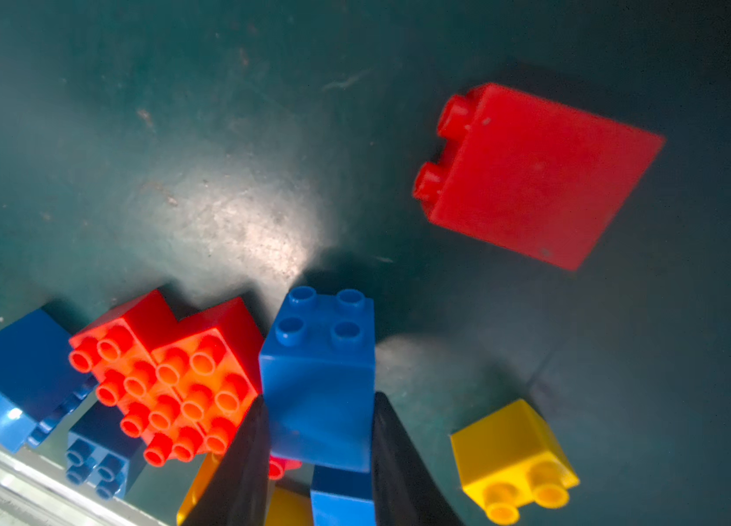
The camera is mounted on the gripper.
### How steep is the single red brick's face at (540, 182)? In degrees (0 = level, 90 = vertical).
1 degree

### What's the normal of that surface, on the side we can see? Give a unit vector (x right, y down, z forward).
[-0.03, 0.42, -0.91]

